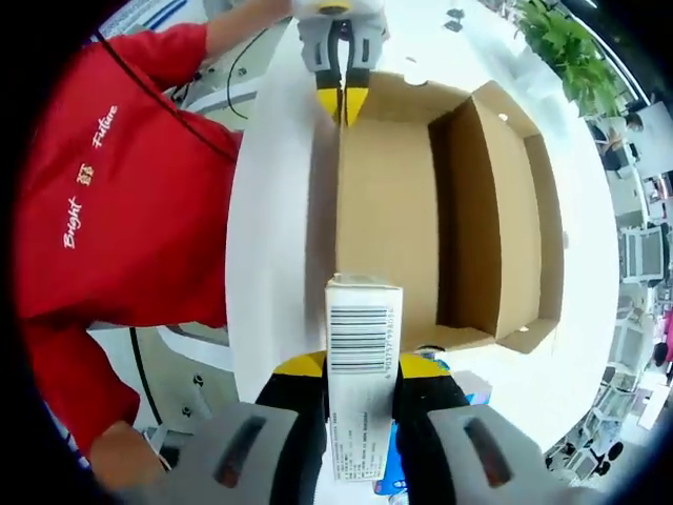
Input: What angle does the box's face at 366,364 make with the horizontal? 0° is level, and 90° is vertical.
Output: 1°
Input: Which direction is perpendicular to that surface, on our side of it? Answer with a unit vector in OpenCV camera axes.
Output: [0.00, -0.08, -1.00]
